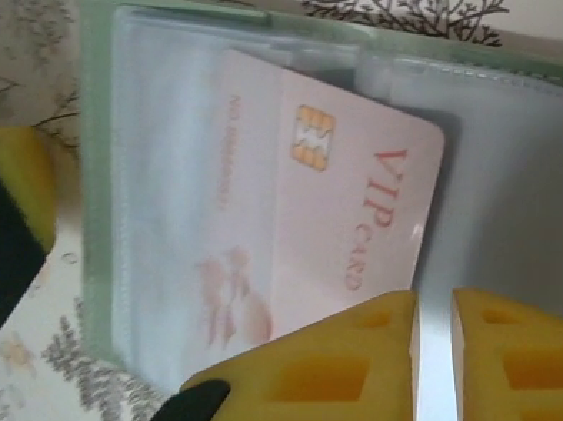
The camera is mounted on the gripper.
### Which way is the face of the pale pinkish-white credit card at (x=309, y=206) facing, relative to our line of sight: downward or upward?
down

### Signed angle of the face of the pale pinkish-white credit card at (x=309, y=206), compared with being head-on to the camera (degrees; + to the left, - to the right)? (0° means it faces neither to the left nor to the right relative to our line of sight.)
41

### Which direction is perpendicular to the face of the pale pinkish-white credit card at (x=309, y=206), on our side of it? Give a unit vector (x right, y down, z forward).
x=-0.67, y=0.27, z=-0.70

